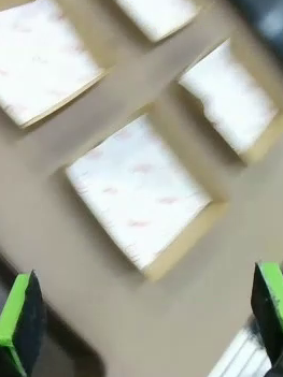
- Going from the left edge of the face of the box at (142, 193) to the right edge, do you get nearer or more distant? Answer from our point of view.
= more distant
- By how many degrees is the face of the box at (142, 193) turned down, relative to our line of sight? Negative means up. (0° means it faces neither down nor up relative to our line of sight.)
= -16
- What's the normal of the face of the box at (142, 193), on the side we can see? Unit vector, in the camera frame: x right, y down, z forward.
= [0.45, -0.25, -0.85]
